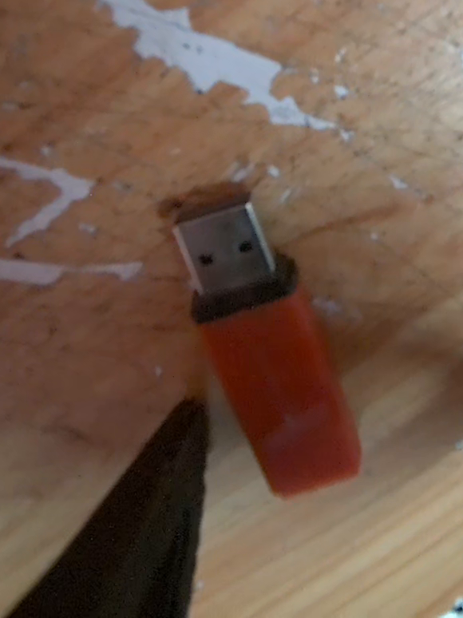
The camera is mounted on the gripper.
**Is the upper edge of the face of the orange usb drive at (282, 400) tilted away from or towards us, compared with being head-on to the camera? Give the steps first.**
Normal (right, down, forward): [-0.11, 0.59, -0.80]
Result: Towards us.

